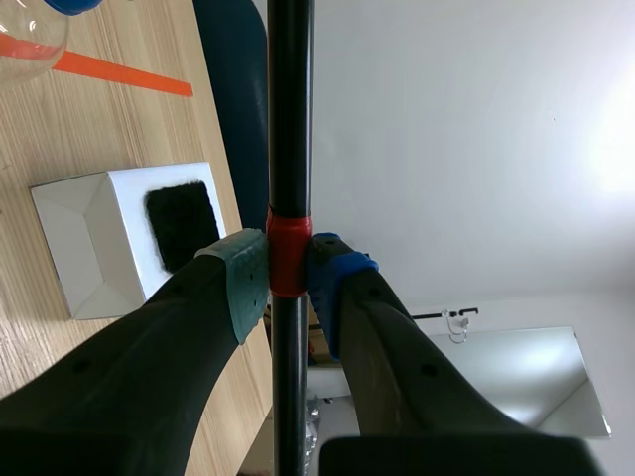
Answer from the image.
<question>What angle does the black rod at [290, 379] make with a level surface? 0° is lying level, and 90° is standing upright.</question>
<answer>13 degrees</answer>
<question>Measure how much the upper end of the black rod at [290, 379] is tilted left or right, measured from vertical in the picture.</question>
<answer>right by 2 degrees</answer>
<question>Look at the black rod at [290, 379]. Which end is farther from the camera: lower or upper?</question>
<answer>lower</answer>
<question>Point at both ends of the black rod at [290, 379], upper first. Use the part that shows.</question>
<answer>[293, 295] and [288, 475]</answer>
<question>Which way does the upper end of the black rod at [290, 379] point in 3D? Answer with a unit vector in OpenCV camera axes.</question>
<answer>x=0.05, y=-0.95, z=-0.31</answer>
